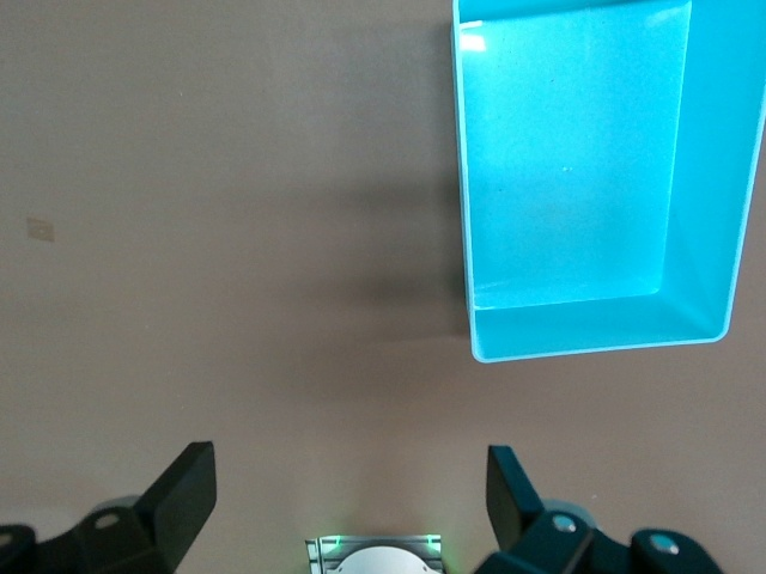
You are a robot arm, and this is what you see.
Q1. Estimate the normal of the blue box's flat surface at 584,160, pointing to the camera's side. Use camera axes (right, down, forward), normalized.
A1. x=-0.03, y=0.34, z=-0.94

